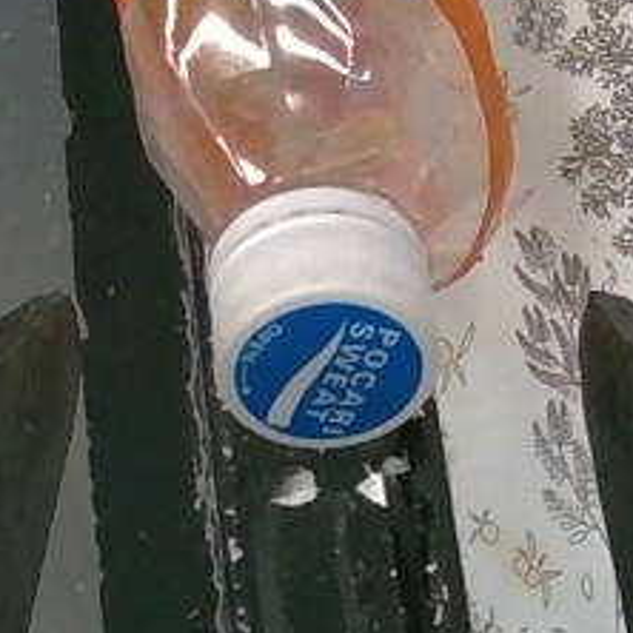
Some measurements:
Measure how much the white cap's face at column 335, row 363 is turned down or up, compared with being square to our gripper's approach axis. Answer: 17 degrees up.
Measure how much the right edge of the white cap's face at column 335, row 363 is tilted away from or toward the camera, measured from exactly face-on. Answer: 5 degrees away from the camera.
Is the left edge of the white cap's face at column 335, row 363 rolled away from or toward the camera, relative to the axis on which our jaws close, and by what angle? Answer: 4 degrees toward the camera.
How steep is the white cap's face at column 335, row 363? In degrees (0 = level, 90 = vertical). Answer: 57 degrees.
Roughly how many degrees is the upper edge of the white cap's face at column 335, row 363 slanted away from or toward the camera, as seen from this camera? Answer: 43 degrees toward the camera.
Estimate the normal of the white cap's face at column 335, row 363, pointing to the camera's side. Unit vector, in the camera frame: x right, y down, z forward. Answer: [0.05, 0.64, -0.76]
